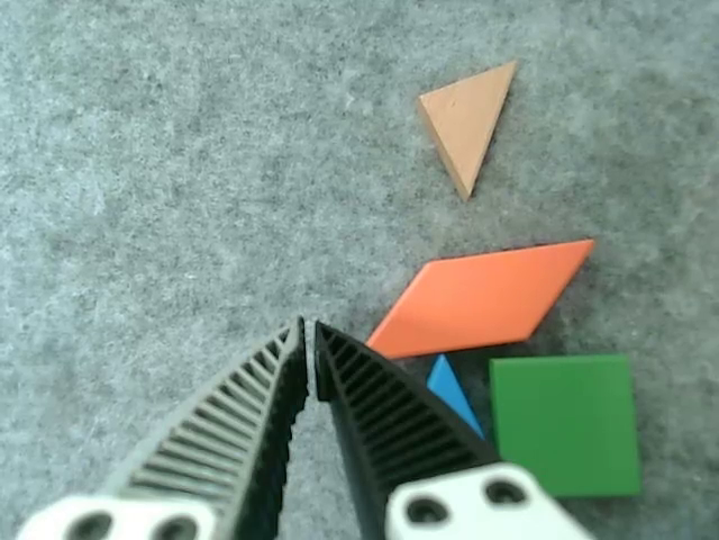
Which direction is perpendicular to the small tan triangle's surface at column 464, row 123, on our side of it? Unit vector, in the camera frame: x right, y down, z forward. (-0.05, -0.20, -0.98)
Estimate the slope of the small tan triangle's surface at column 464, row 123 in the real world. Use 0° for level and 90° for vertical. 2°.
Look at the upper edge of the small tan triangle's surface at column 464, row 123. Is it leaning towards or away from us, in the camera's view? Away.
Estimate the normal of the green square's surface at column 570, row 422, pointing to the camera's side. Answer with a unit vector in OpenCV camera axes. (-0.06, -0.18, -0.98)
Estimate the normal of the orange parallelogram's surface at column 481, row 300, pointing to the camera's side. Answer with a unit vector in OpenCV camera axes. (-0.06, -0.21, -0.98)
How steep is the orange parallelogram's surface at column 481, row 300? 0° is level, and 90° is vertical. 3°.
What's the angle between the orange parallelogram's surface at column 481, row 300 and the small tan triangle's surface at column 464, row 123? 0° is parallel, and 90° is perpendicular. 1°.
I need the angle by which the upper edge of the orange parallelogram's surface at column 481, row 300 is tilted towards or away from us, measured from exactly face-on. Away by 9°.
